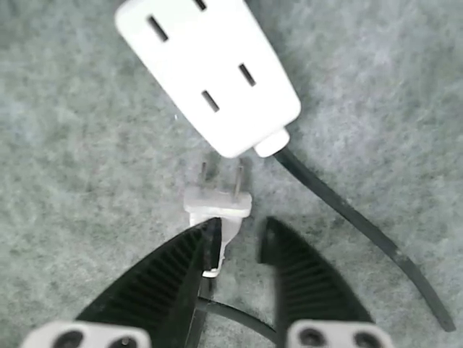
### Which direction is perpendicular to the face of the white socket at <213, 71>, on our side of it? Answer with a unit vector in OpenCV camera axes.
[-0.02, 0.44, -0.90]

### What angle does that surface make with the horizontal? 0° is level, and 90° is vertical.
1°

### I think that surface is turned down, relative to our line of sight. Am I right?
yes

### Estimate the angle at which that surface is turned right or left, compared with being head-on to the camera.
left by 4°

